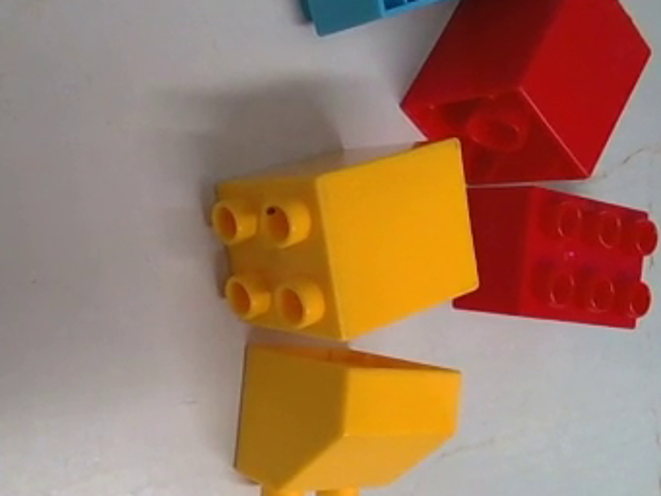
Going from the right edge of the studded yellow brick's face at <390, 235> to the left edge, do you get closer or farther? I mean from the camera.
Closer.
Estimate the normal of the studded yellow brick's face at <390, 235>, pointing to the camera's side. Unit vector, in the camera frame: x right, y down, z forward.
(0.67, 0.03, -0.74)
